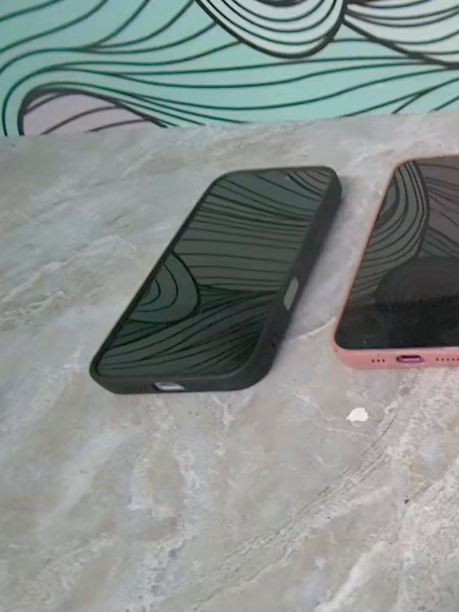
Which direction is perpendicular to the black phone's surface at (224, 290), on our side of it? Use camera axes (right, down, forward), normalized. [-0.47, -0.70, -0.55]
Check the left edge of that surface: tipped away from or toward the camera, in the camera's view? away
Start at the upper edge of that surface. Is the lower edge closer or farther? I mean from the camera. closer
